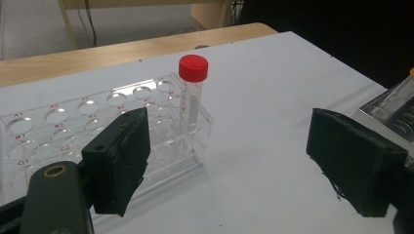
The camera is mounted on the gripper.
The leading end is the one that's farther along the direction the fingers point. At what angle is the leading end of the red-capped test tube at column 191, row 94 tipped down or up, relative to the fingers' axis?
58 degrees down
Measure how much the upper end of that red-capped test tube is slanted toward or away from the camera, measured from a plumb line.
3 degrees toward
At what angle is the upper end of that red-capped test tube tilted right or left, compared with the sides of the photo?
7 degrees right
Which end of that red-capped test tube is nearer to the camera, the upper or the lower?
Upper
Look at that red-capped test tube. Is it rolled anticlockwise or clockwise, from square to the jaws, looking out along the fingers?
Clockwise
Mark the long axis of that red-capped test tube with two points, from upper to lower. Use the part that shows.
column 195, row 54 and column 186, row 133
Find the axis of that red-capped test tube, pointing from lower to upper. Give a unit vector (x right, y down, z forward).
[0.14, -0.64, -0.75]
